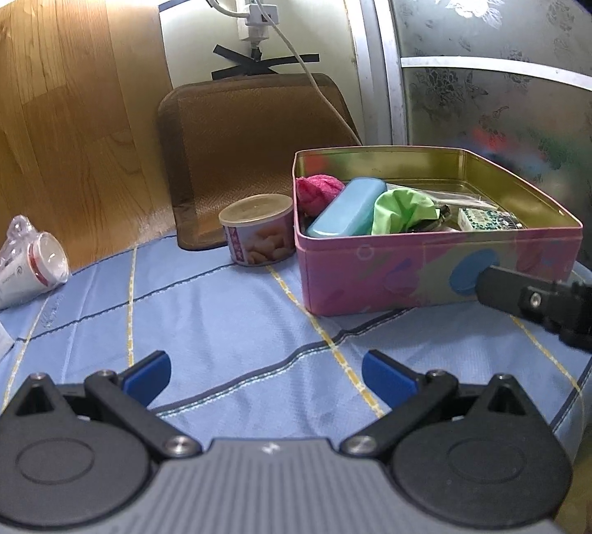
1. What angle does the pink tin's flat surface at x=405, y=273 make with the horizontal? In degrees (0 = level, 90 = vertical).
90°.
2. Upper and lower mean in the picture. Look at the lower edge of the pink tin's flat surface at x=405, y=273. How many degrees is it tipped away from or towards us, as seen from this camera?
Away by 35°.
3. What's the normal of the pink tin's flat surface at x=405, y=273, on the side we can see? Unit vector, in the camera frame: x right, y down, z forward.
(-0.02, 0.54, -0.84)
